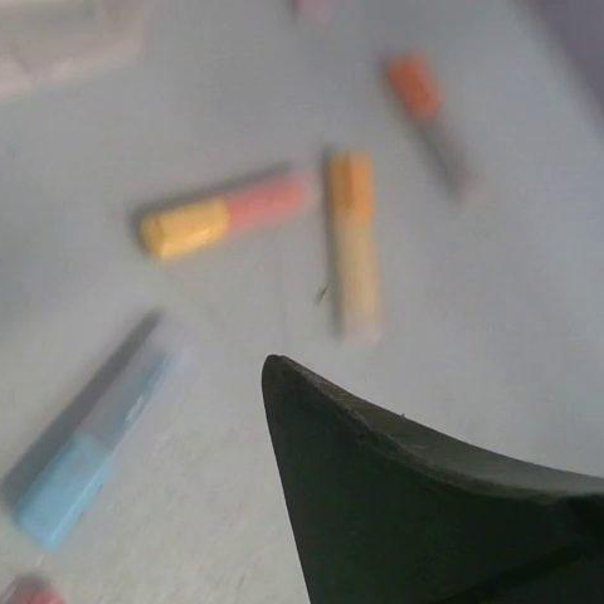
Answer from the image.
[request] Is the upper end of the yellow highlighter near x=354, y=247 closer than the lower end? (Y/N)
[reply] N
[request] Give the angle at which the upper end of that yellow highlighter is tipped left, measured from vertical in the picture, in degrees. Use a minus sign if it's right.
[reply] 5
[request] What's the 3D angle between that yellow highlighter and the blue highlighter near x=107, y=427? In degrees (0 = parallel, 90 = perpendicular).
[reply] 40 degrees
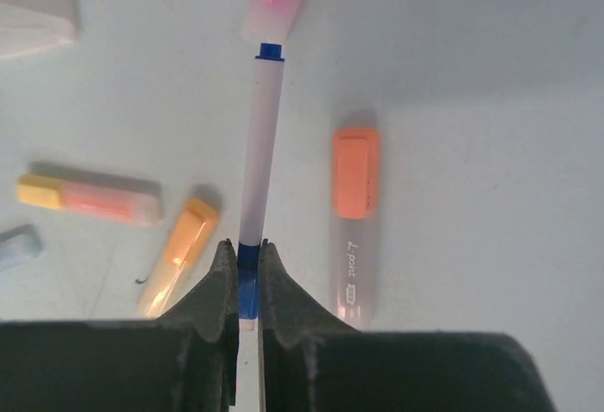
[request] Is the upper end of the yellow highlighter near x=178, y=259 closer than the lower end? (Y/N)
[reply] Y
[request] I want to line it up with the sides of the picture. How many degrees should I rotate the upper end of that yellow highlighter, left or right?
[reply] turn it left by 25 degrees
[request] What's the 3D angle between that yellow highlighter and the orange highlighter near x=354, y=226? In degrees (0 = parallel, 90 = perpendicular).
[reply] 31 degrees
